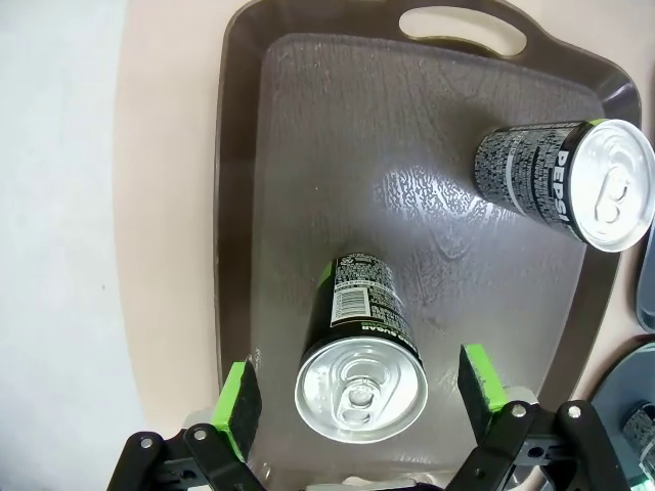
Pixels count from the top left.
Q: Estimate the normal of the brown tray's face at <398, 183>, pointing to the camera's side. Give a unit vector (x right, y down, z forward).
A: [-0.04, 0.28, -0.96]
